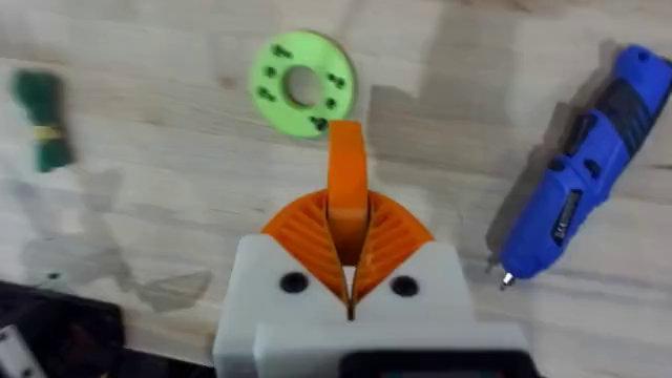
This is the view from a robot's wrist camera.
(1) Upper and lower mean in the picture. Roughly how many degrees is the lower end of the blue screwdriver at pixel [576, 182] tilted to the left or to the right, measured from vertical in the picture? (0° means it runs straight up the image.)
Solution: Left by 34°.
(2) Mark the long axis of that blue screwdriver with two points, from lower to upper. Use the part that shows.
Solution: [503, 290] and [663, 52]
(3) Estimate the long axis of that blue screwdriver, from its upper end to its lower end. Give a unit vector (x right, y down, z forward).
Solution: x=-0.36, y=0.86, z=0.37
